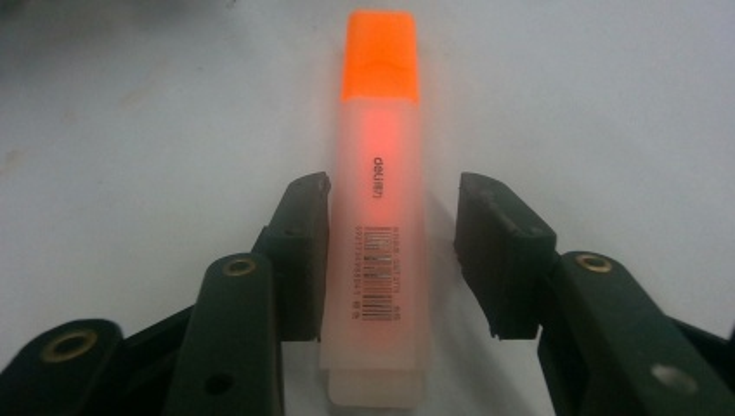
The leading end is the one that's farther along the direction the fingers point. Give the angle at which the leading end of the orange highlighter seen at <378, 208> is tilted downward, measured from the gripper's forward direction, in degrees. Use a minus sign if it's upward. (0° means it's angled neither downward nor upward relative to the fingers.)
-46
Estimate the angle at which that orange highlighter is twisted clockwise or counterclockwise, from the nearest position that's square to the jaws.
1° CW.
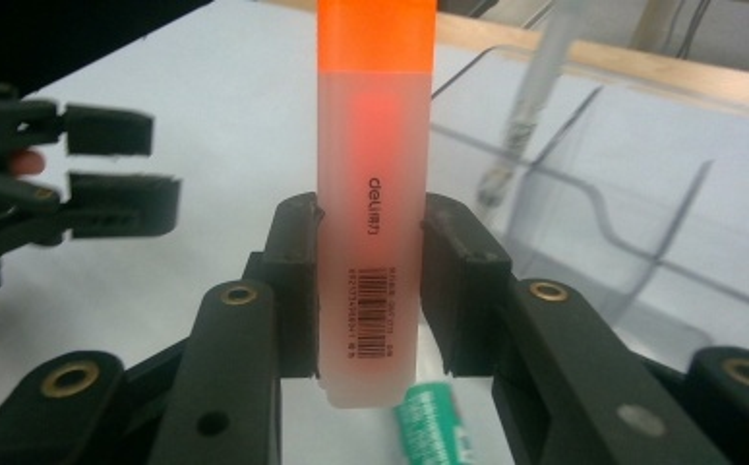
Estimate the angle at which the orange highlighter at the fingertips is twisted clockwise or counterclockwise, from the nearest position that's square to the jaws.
1° CW.
